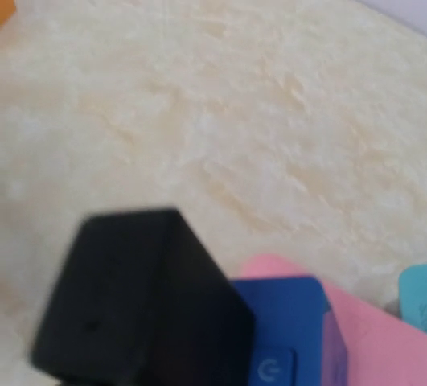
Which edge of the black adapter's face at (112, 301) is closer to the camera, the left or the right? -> Right.
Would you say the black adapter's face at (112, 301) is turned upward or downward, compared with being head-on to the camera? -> Up.
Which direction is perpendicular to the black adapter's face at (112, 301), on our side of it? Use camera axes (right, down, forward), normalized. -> (-0.30, -0.64, -0.71)
